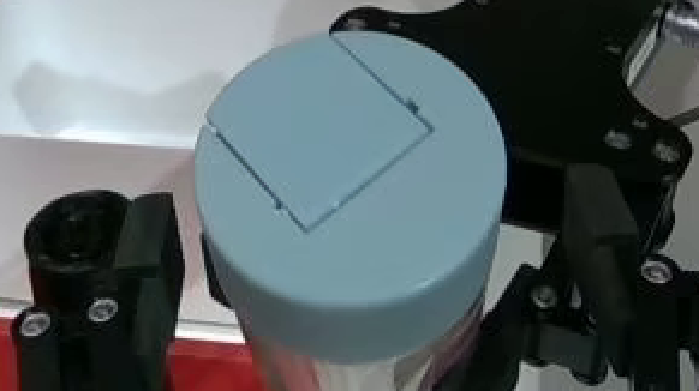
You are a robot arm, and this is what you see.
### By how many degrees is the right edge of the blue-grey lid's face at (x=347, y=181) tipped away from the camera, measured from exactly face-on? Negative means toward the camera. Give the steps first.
Normal (right, down, forward): (-0.09, -0.49, -0.87)
Result: -6

